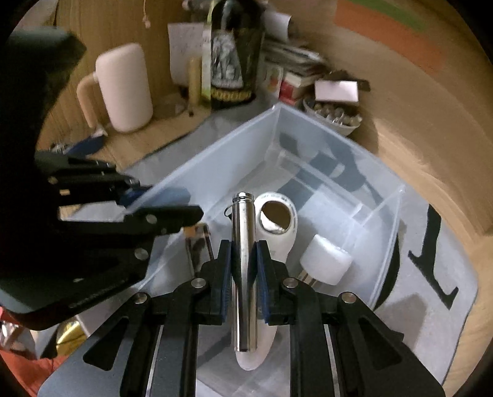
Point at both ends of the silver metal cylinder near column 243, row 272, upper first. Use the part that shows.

column 241, row 192 and column 244, row 351

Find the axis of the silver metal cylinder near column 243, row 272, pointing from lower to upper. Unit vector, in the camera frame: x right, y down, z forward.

[-0.03, -0.94, 0.34]

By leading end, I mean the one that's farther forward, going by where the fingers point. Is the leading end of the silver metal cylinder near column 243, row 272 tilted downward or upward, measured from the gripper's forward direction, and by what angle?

56 degrees up.

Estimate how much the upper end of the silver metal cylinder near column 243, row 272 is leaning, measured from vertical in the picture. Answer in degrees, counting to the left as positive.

1

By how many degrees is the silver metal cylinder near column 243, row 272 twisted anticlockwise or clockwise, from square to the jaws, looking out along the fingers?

1 degree anticlockwise.

